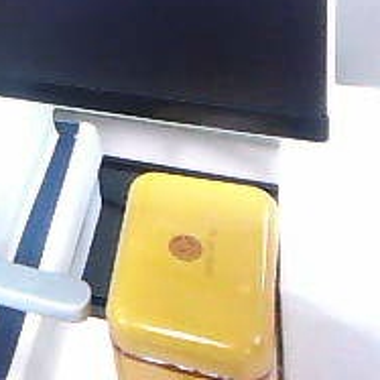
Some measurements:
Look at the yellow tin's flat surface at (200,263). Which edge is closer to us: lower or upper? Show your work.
Normal (right, down, forward): (-0.01, -0.60, -0.80)
Result: Lower.
